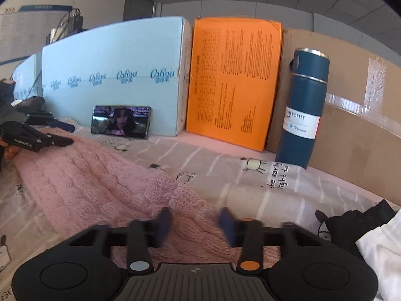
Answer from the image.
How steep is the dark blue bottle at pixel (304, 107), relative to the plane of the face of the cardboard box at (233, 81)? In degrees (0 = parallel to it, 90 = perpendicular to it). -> 1 degree.
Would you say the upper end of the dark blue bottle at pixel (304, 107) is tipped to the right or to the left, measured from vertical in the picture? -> To the right.
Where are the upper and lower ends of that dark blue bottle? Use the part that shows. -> (312, 49) and (289, 165)
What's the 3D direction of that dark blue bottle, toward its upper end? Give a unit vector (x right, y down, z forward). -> [0.08, -0.91, -0.40]
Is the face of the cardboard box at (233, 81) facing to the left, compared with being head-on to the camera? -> Yep.
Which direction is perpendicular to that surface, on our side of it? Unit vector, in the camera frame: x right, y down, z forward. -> [-0.48, 0.30, -0.82]
